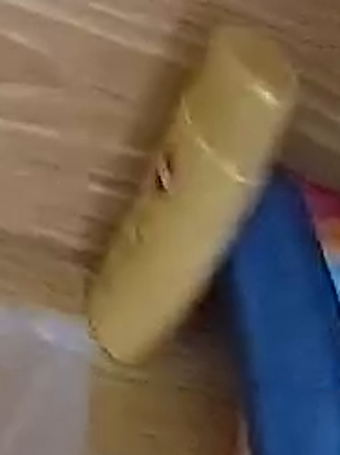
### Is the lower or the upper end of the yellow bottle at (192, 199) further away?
Lower.

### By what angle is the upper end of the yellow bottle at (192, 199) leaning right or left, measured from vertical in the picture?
26 degrees right.

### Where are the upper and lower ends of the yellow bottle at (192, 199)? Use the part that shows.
(267, 34) and (110, 360)

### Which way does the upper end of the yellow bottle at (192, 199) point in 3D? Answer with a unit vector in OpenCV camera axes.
(0.40, -0.78, -0.48)

